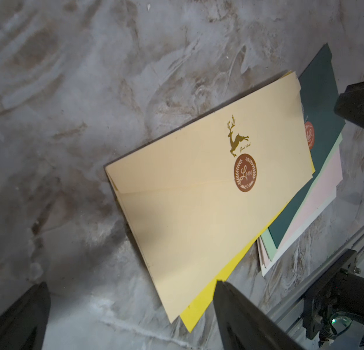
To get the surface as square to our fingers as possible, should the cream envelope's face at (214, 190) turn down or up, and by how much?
Turn it down by 21°
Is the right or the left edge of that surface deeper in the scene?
Right
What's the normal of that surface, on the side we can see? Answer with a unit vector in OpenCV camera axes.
x=0.68, y=0.06, z=-0.73
